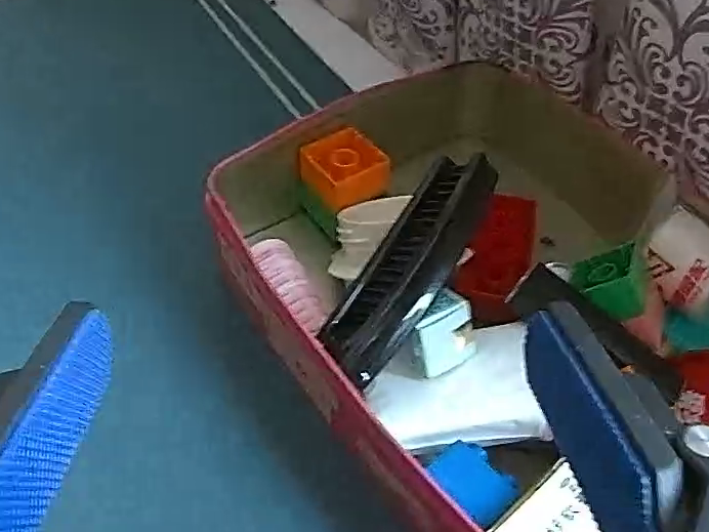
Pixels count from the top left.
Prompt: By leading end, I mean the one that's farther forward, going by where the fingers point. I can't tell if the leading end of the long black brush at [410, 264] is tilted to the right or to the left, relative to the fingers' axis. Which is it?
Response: To the right

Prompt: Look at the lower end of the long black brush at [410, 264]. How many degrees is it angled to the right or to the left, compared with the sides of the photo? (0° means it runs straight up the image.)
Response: 33° to the left

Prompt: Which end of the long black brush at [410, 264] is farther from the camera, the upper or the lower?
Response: The upper end

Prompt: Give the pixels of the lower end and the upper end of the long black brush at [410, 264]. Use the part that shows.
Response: [336, 374] and [480, 152]

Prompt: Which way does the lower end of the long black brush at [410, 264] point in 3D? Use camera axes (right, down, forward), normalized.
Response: x=-0.53, y=0.75, z=-0.39

